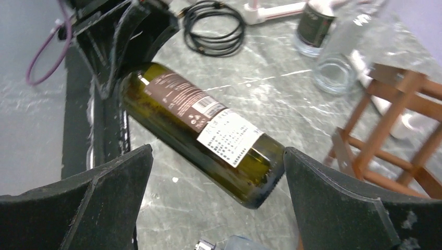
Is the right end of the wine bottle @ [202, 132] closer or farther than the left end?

closer

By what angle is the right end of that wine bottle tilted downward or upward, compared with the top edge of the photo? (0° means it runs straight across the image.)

down by 38 degrees

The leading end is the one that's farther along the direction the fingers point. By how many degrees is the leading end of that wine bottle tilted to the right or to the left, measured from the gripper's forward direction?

left by 52 degrees

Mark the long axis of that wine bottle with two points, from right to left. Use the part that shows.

[273, 188] and [128, 73]

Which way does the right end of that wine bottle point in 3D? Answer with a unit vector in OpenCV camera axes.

x=0.76, y=0.58, z=-0.28

